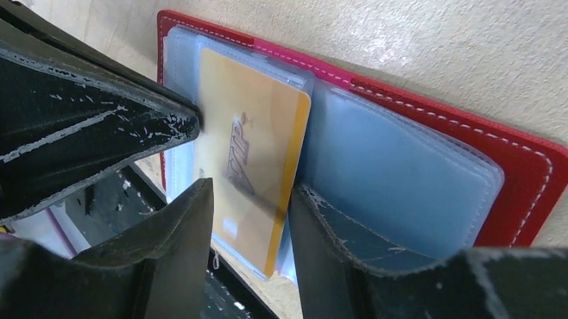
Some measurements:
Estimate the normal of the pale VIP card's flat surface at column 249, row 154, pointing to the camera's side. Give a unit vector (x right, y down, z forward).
(-0.61, 0.36, -0.70)

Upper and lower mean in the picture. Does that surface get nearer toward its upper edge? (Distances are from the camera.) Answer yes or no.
Yes

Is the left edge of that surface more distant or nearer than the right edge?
More distant

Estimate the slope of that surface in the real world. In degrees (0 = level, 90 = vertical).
2°

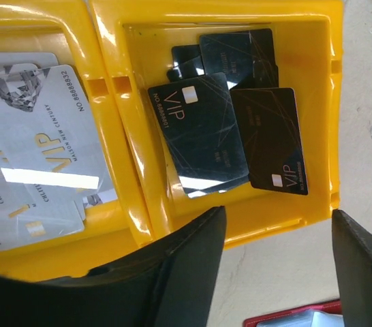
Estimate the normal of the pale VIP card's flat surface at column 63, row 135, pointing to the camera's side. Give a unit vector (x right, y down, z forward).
(0.12, 0.43, -0.90)

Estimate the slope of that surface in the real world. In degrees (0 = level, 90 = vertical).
4°

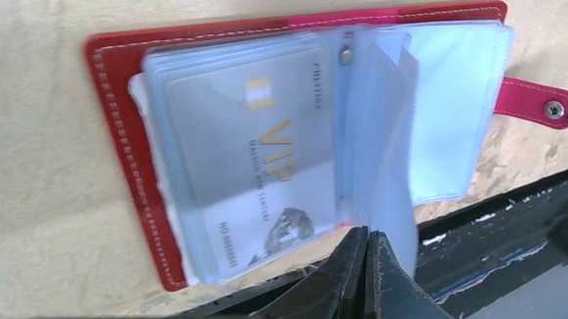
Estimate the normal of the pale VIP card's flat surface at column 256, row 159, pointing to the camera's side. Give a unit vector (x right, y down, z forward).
(0.37, 0.51, -0.78)

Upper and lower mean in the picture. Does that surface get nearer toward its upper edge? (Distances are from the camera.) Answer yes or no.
Yes

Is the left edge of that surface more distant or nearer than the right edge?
Nearer

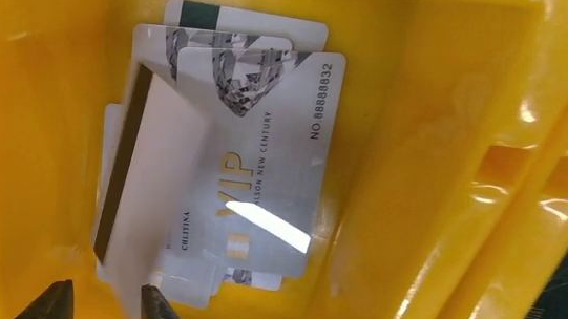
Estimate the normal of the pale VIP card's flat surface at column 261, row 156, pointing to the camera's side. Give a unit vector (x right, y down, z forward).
(-0.02, 0.37, -0.93)

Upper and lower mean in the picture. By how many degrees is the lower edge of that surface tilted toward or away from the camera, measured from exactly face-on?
22° away from the camera

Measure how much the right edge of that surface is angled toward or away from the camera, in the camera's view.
4° toward the camera

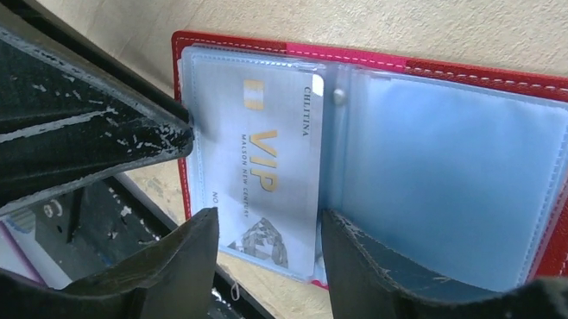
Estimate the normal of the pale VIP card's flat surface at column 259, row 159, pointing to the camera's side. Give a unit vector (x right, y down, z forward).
(-0.47, 0.36, -0.81)

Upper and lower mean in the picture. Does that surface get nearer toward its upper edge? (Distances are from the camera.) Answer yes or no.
Yes

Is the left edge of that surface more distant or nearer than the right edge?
More distant

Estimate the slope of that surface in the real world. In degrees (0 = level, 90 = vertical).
3°

